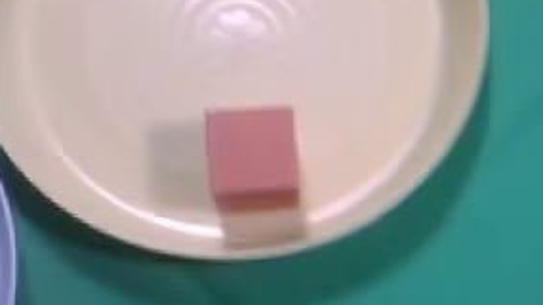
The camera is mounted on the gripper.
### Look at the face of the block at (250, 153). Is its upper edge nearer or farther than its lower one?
Farther

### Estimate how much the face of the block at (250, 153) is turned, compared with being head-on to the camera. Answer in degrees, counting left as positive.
6

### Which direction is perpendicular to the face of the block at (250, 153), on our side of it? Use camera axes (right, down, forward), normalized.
x=-0.08, y=-0.26, z=-0.96

